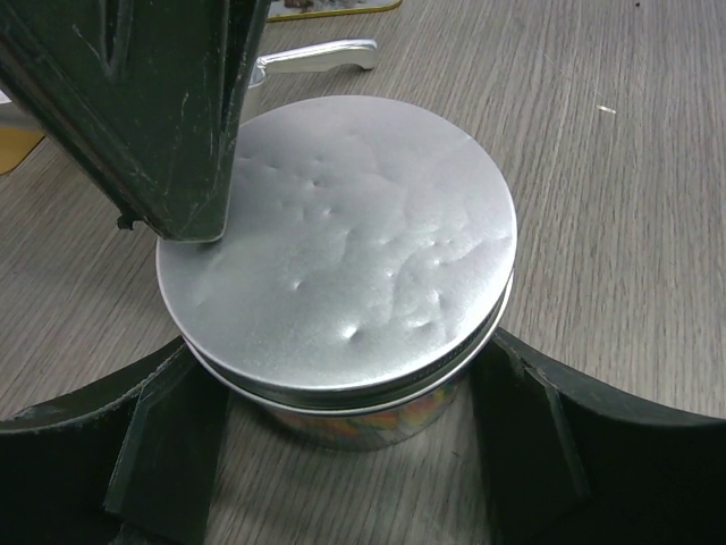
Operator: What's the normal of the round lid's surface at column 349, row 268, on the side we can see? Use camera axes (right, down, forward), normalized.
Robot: (-0.07, -0.50, -0.86)
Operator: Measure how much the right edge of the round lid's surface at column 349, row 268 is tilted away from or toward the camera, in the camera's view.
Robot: toward by 6 degrees
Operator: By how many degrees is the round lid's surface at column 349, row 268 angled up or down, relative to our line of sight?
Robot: up by 31 degrees
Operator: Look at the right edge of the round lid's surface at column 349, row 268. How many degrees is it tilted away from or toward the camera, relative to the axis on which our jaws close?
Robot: toward by 4 degrees
